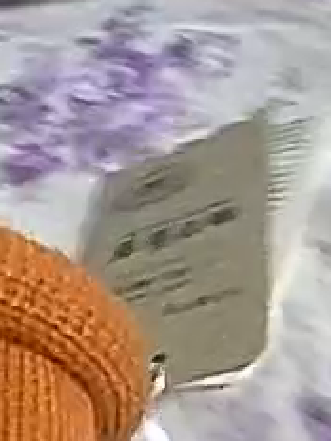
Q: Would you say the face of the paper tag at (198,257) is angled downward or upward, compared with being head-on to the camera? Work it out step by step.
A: Normal (right, down, forward): [-0.41, -0.73, -0.54]
Result: Up.
